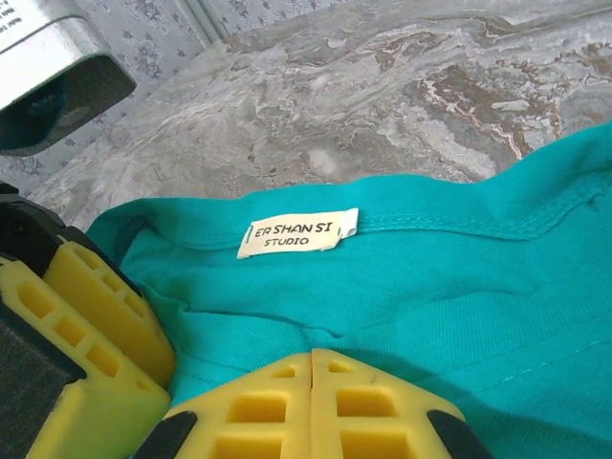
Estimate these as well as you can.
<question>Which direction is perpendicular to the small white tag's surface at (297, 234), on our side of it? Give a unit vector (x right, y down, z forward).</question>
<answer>(-0.44, -0.48, -0.75)</answer>
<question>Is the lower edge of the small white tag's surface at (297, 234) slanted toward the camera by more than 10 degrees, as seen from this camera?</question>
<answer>yep</answer>
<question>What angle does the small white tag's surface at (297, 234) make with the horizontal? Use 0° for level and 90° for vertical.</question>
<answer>12 degrees</answer>
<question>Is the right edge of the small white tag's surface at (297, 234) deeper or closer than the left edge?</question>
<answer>closer</answer>
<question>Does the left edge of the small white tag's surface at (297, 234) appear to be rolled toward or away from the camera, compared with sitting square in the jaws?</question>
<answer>away</answer>
